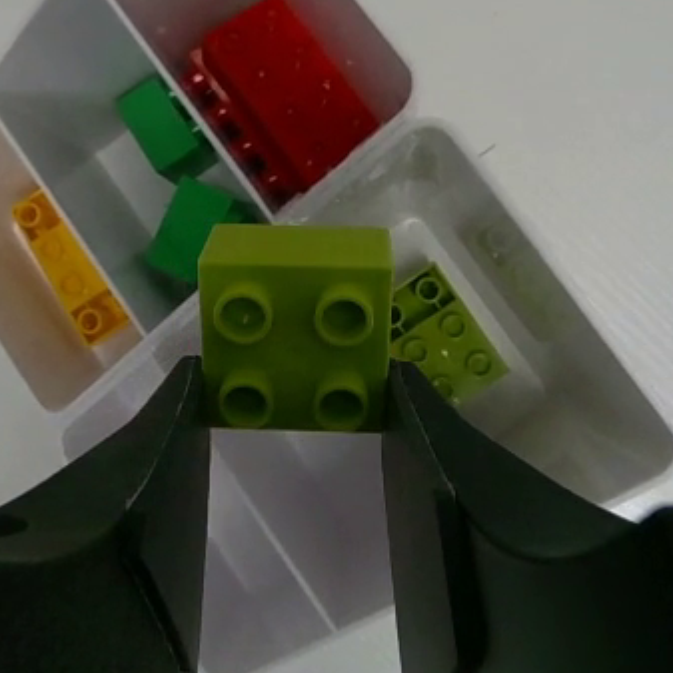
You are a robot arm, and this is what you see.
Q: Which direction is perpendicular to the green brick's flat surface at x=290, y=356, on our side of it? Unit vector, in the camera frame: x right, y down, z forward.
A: x=0.05, y=0.37, z=-0.93
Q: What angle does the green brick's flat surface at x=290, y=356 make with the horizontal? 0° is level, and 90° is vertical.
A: 22°
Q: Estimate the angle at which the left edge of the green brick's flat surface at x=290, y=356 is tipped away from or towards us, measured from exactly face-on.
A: 0°
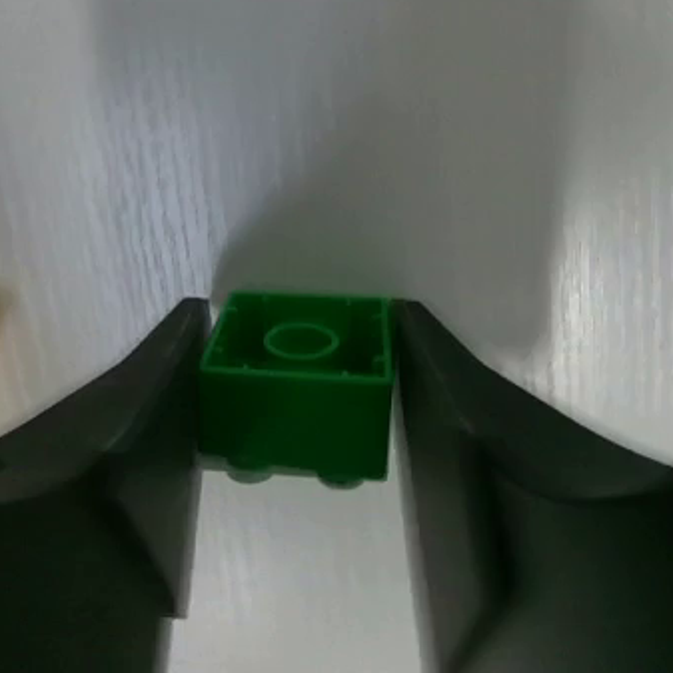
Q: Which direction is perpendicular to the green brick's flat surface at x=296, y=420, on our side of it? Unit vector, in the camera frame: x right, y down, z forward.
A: x=-0.04, y=0.37, z=-0.93
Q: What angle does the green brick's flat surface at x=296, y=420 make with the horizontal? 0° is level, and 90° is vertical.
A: 8°
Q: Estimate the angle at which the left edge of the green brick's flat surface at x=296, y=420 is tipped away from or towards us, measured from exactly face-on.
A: away by 5°
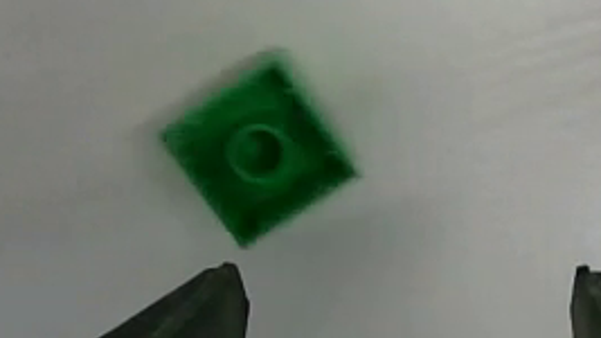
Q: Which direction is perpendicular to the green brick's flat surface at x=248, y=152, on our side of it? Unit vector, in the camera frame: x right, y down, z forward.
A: x=-0.09, y=0.16, z=-0.98
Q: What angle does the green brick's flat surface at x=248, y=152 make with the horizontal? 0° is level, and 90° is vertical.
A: 5°
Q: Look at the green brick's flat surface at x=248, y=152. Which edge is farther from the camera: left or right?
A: left
